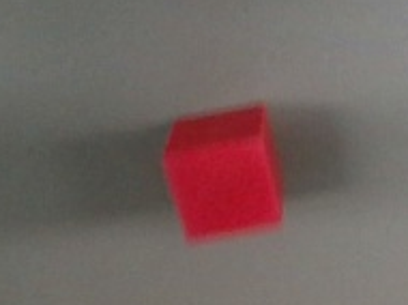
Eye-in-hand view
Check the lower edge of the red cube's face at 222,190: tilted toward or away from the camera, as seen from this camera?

Away

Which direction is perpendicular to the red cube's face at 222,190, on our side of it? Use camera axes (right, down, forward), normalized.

x=-0.11, y=0.37, z=-0.92

